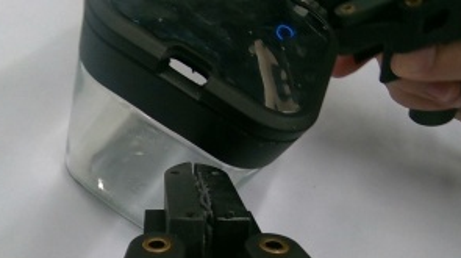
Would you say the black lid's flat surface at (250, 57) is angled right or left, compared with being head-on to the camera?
Right
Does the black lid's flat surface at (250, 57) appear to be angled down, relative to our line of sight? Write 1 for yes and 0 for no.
0
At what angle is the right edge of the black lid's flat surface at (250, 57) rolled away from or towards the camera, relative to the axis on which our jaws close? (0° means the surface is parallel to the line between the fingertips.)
Away from the camera by 20°
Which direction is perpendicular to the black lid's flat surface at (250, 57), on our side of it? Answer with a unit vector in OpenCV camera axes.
x=0.50, y=-0.58, z=-0.65
